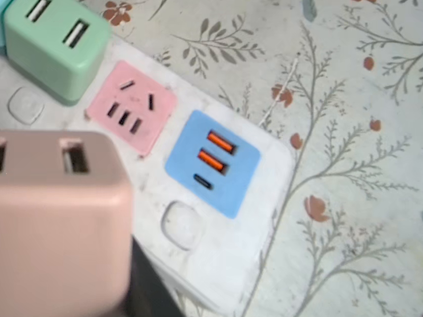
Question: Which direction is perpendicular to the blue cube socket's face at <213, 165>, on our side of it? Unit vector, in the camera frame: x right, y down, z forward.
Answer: [0.41, -0.17, -0.89]

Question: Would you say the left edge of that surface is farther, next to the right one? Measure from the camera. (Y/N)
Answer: N

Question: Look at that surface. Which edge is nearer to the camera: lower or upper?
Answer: Lower

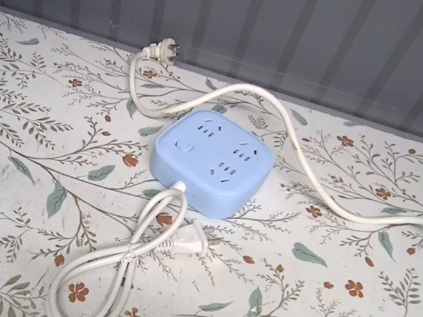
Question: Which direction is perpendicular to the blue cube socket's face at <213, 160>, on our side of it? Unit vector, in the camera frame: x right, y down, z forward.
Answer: [0.26, -0.72, -0.64]

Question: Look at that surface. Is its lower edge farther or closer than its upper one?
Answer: Closer

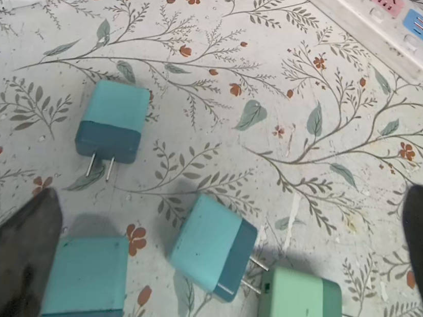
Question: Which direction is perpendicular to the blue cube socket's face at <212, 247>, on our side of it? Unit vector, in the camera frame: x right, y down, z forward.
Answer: [0.17, -0.28, -0.94]

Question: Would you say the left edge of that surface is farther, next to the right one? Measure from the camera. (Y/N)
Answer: N

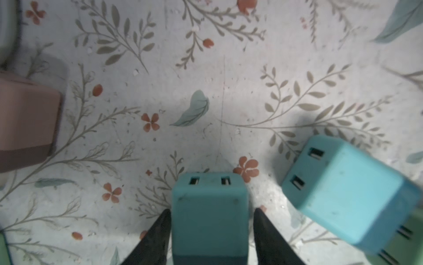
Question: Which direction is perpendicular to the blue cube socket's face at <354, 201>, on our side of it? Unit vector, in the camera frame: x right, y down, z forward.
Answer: [-0.10, 0.10, -0.99]

